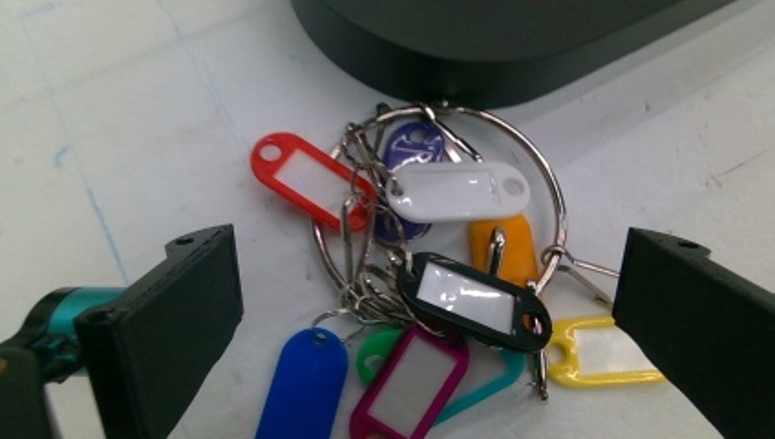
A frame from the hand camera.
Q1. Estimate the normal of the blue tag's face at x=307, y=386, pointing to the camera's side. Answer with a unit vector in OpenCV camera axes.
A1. x=0.04, y=-0.29, z=-0.95

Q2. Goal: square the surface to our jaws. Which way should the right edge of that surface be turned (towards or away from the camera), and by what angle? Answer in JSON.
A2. {"turn": "towards", "degrees": 2}

